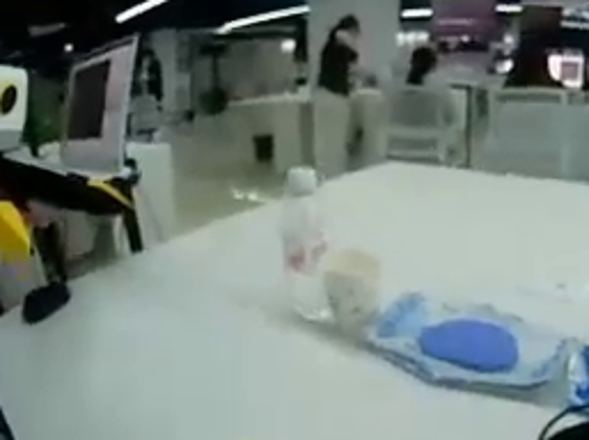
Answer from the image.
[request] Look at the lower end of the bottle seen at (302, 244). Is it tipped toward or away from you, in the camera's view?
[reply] Away from me
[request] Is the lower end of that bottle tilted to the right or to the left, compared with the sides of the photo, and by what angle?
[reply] 3 deg to the right
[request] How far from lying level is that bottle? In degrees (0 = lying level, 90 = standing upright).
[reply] 80 deg
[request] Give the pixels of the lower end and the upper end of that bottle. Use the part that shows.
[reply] (308, 321) and (300, 168)
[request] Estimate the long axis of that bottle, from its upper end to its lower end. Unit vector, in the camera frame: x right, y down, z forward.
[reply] (0.05, 0.99, 0.15)
